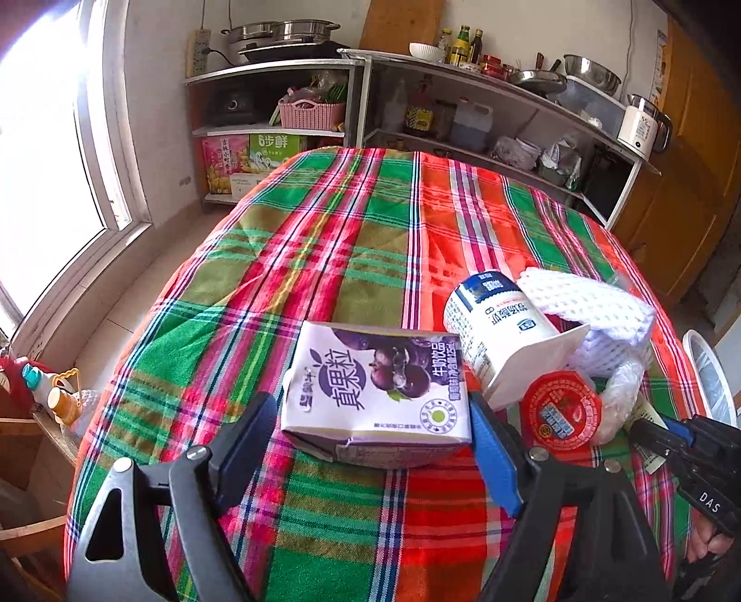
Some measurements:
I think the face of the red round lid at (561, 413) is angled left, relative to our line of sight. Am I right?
yes
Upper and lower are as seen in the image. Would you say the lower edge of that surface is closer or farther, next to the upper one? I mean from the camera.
farther
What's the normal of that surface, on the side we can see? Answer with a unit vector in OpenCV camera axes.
[-0.81, 0.13, -0.58]
